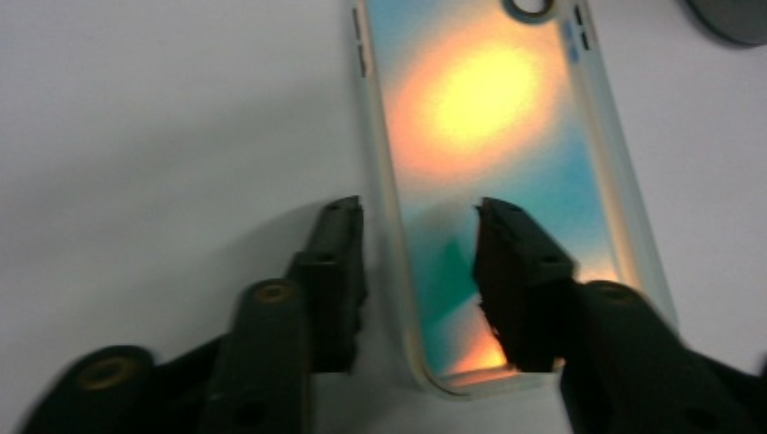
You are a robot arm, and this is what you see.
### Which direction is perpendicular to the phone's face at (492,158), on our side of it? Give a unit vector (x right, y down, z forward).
x=0.09, y=-0.22, z=-0.97

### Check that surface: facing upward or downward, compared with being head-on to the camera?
Upward

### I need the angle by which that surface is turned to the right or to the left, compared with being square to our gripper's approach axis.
To the right by 6°

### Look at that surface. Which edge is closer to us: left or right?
The left edge

